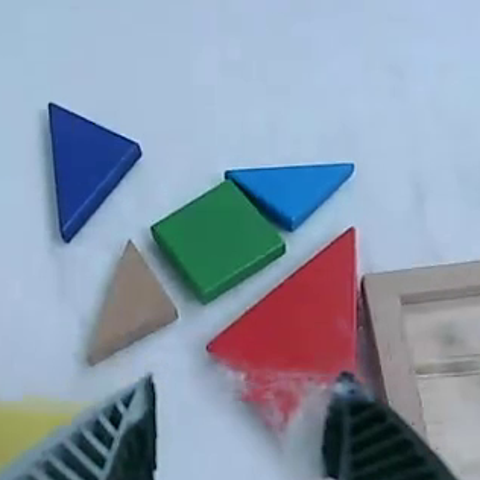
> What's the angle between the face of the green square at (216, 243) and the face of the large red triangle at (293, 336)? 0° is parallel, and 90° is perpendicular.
1 degree
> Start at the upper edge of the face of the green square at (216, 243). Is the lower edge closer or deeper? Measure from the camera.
Closer
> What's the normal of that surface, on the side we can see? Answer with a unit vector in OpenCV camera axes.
x=-0.10, y=-0.46, z=-0.88
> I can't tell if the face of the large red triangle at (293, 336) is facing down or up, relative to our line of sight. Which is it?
Up
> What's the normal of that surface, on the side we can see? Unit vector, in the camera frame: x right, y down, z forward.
x=-0.11, y=-0.44, z=-0.89
